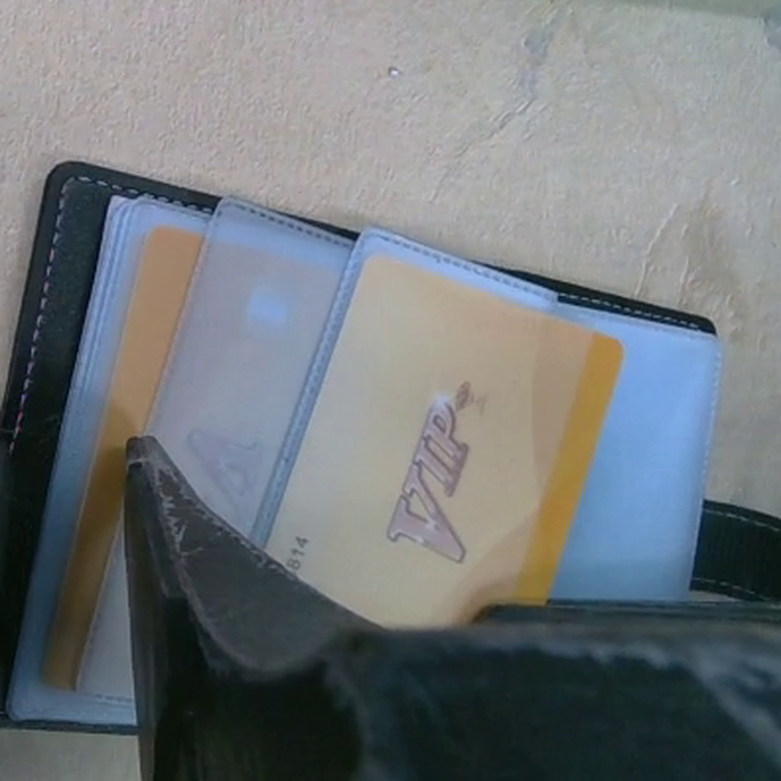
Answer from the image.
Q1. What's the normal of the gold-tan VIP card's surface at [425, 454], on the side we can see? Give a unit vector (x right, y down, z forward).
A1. x=0.41, y=0.10, z=-0.91

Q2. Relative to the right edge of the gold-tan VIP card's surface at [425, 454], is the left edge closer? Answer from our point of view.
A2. Yes

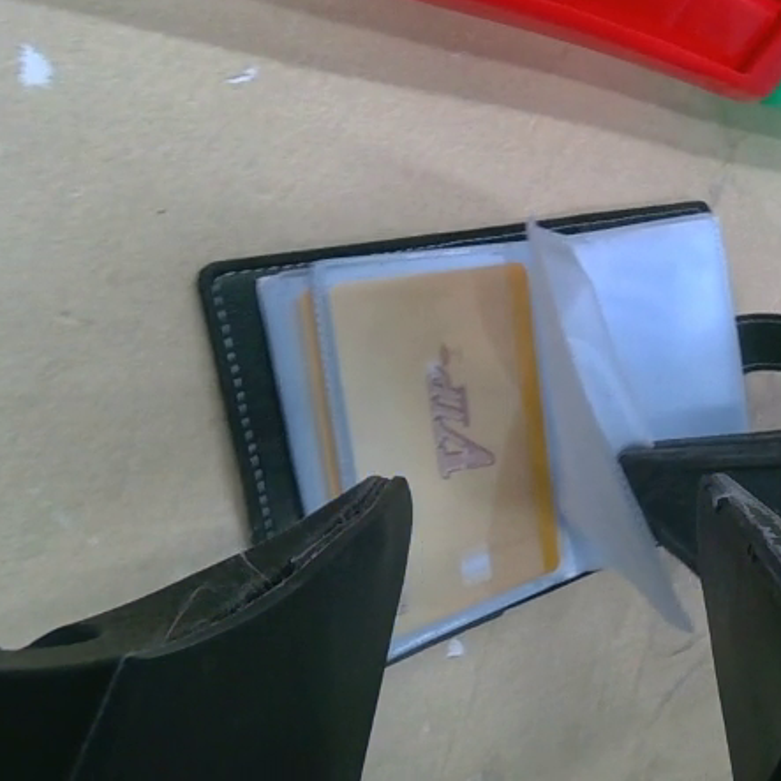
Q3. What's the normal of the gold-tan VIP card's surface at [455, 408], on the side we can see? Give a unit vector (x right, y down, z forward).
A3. x=0.34, y=0.06, z=-0.94

